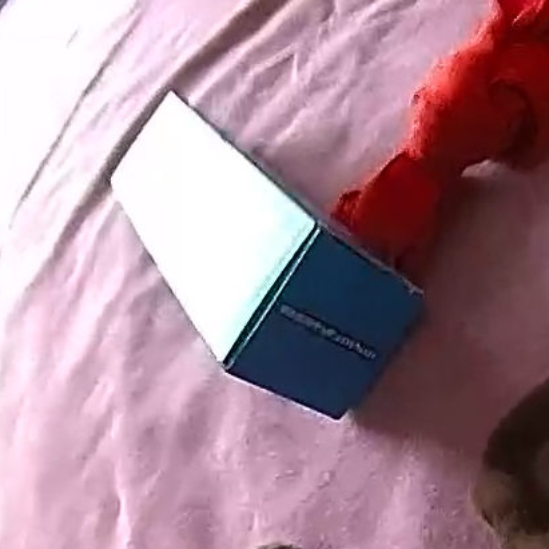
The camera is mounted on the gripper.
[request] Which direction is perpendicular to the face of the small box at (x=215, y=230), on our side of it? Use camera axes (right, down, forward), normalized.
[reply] x=-0.75, y=-0.41, z=-0.52
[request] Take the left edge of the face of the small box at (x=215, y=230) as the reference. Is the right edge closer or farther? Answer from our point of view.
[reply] Closer
